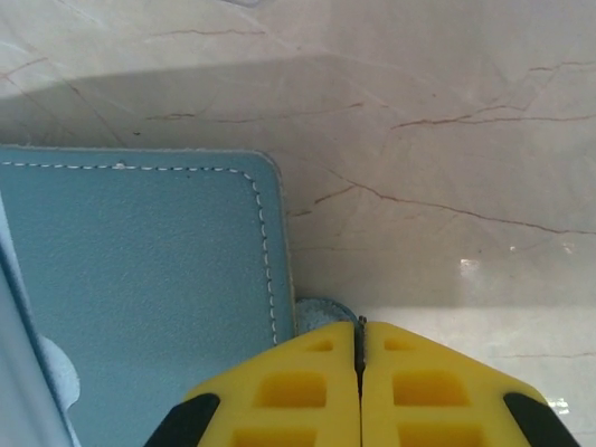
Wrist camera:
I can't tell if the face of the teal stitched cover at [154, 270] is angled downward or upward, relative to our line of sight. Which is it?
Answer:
down
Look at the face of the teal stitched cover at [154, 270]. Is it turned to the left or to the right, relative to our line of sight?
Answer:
left
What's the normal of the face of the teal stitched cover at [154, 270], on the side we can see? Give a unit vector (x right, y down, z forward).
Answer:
(-0.26, 0.41, -0.87)
